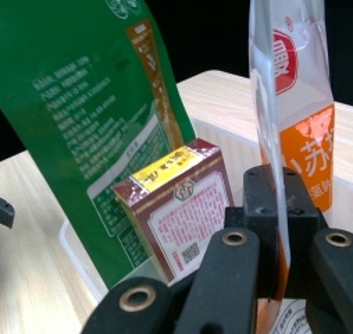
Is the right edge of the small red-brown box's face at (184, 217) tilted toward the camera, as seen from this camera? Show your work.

Normal (right, down, forward): (0.51, 0.35, -0.79)
Result: No.

